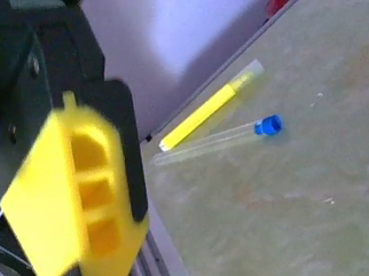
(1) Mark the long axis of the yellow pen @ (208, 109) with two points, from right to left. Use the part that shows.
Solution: (261, 64) and (160, 149)
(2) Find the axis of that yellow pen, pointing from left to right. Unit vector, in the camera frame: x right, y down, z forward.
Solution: x=0.77, y=-0.63, z=-0.03
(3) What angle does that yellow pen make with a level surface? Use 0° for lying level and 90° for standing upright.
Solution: 2°
